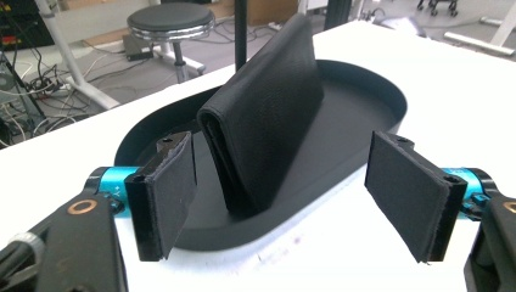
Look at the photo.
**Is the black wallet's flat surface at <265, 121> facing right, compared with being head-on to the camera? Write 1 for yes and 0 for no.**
1

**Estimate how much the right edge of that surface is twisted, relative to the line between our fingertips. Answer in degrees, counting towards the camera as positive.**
-61

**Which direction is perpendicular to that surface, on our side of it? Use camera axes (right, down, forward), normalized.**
x=0.87, y=0.07, z=-0.48

